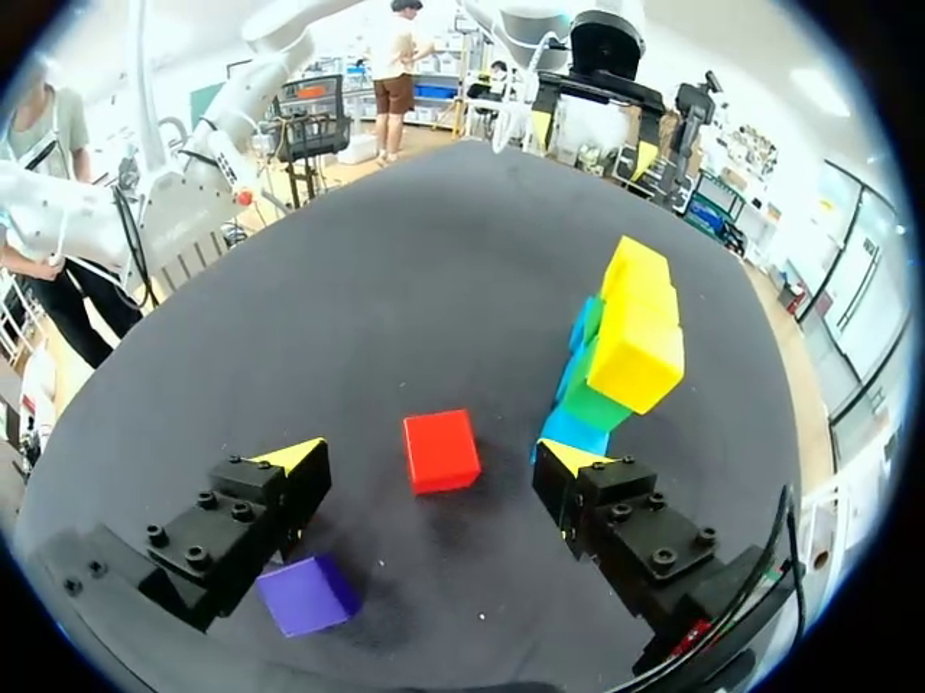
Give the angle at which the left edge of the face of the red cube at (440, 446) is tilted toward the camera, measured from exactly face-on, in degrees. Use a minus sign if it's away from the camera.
2
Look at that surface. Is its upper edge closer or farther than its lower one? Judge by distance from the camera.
farther
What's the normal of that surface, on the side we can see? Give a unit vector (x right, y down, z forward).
[0.10, -0.60, -0.79]
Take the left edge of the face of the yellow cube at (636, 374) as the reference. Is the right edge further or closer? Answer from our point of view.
closer
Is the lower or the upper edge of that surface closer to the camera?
the upper edge
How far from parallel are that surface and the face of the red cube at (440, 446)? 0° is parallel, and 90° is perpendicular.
87 degrees
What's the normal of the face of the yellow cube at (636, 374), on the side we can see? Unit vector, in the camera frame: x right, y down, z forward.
[-0.52, 0.61, -0.60]
